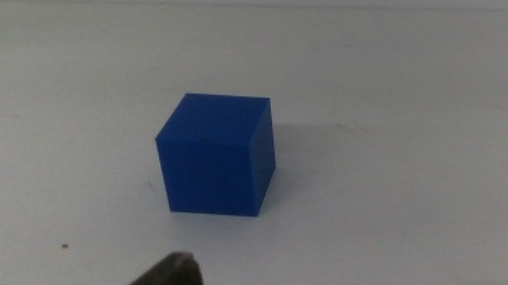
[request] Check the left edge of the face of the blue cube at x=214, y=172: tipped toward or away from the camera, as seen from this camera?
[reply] away from the camera
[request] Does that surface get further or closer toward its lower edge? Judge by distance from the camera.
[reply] further
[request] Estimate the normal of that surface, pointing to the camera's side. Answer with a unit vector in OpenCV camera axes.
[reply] x=-0.21, y=0.59, z=-0.78
